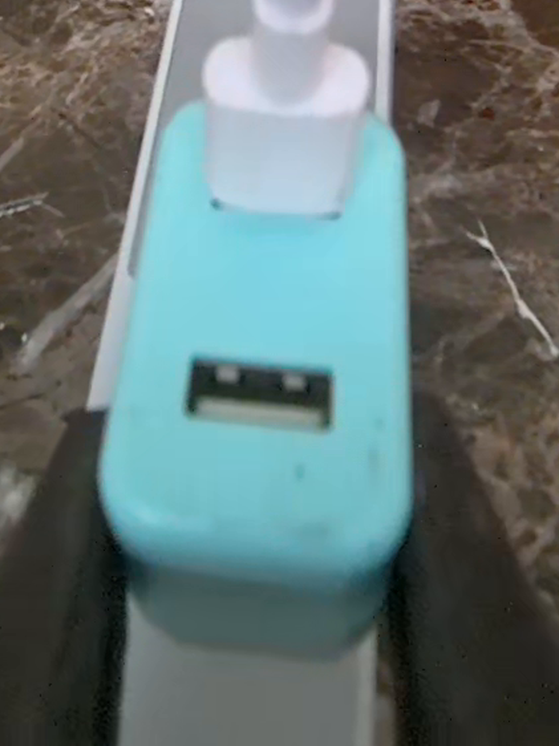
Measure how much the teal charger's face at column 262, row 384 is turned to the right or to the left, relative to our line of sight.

2° left.

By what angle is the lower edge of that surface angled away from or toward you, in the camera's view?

15° toward.

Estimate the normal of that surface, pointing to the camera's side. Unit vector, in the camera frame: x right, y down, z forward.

(-0.02, -0.27, -0.96)

